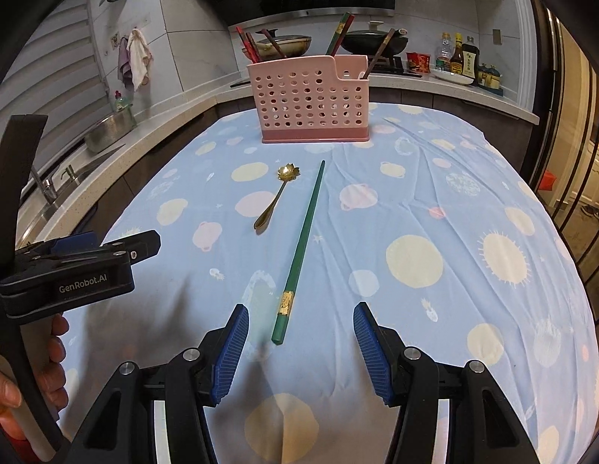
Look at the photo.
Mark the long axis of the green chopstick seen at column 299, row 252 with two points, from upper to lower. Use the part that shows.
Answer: column 324, row 160 and column 275, row 344
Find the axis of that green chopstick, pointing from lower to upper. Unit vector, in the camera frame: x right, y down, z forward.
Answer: [0.20, -0.69, 0.69]
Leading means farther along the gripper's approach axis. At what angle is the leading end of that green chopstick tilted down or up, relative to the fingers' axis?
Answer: 35° up
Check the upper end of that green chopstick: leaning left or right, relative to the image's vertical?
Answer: right
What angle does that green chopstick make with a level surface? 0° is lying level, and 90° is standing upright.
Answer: 1°
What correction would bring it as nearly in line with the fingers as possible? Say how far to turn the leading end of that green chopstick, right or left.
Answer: turn it 14° left
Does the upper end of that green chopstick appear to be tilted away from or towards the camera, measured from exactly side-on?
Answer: away from the camera
